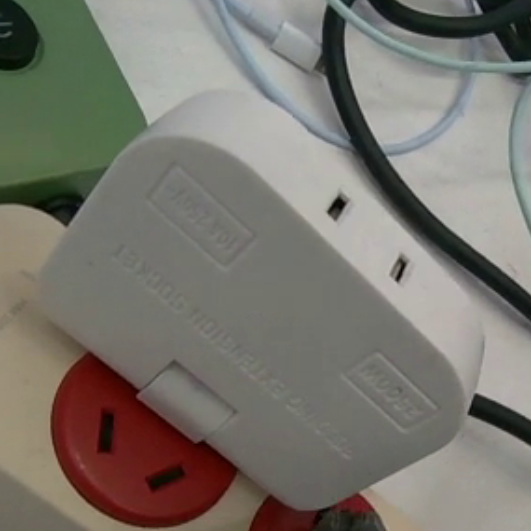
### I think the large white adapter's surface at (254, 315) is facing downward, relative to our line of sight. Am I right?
yes

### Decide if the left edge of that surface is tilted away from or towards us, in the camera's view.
away from us

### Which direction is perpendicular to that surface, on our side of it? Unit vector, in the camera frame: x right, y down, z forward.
(-0.34, 0.48, -0.81)

